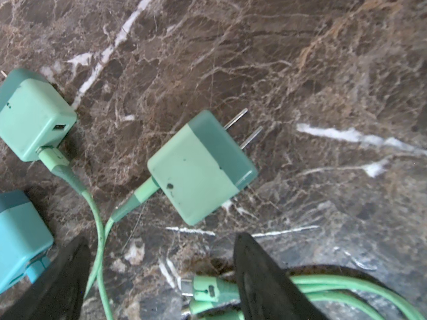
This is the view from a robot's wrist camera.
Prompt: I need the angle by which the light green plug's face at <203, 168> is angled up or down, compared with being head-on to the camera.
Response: down by 10 deg

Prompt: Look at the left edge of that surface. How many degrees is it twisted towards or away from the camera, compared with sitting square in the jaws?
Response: away by 16 deg

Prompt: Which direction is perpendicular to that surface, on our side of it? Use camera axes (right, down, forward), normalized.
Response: [-0.04, 0.15, -0.99]

